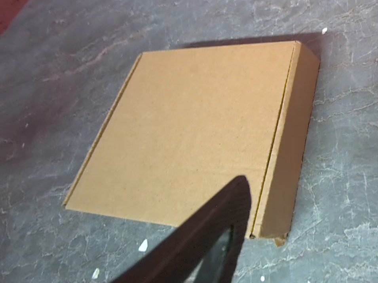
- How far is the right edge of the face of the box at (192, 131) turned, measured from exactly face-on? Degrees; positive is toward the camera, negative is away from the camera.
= 48
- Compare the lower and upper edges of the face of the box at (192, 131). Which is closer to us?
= Lower.
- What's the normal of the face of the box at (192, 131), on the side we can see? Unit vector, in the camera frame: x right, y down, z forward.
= (-0.72, -0.25, -0.65)
